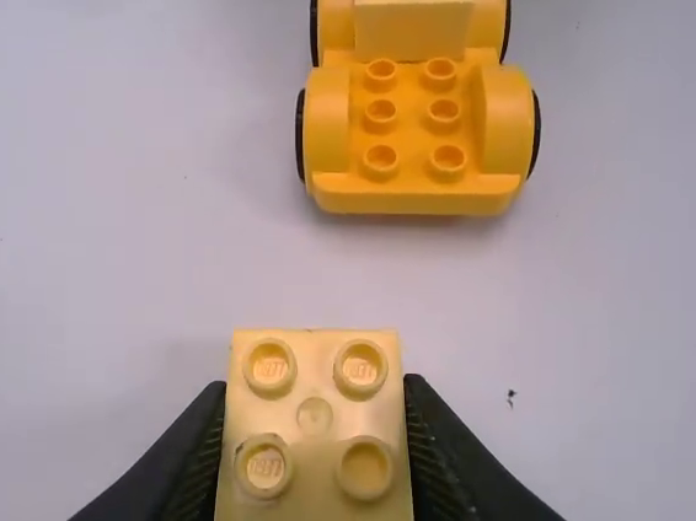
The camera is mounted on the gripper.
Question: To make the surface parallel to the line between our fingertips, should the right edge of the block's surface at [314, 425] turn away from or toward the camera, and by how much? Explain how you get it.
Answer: Normal (right, down, forward): (0.02, -0.43, -0.90)
Line between the fingertips: (1.00, -0.01, 0.07)
Result: Turn it away from the camera by 2°

